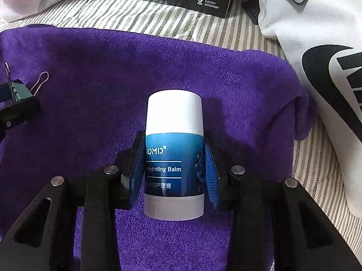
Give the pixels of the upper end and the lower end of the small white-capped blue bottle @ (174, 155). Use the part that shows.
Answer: (177, 90) and (171, 220)
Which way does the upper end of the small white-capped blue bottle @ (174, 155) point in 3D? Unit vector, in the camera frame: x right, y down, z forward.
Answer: (0.03, -0.98, 0.18)
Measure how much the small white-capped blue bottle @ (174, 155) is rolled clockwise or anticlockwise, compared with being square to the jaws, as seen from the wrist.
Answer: Clockwise by 3 deg.
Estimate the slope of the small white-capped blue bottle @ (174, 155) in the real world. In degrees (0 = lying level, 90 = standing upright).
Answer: 2 deg.
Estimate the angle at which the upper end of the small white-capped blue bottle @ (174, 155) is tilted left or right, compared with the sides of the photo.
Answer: Right by 3 deg.
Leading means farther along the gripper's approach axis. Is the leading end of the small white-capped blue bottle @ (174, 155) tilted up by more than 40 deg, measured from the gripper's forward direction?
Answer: Yes.
